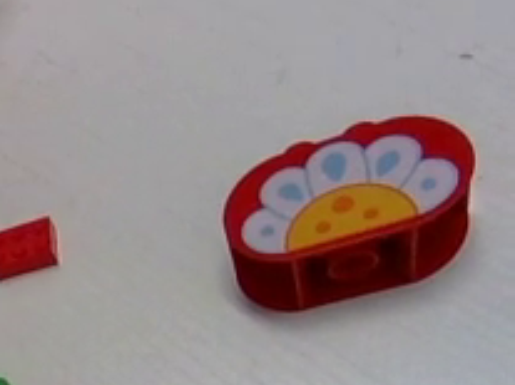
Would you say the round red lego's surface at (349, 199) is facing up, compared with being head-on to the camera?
Yes

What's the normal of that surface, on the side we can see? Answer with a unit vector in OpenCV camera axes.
[-0.15, -0.56, -0.82]

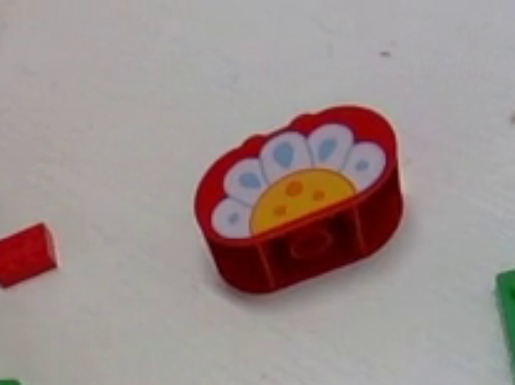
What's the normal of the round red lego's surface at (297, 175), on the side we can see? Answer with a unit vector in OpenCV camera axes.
[-0.21, -0.56, -0.80]

